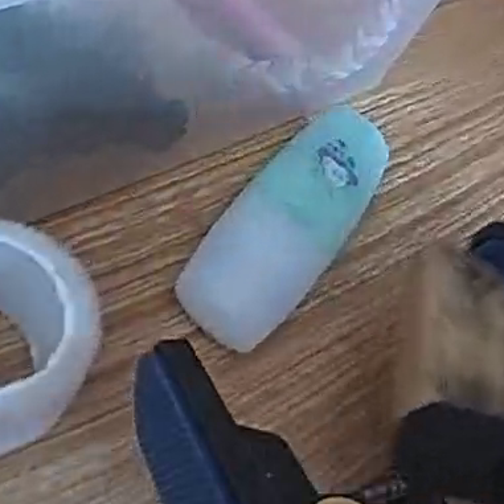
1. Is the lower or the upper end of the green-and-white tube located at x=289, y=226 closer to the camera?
Lower
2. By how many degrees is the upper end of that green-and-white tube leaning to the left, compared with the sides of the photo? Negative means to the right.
-35
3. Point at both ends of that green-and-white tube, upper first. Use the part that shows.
x=364, y=114 and x=208, y=335
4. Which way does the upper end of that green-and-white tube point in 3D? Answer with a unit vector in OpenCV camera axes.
[0.47, -0.62, 0.63]
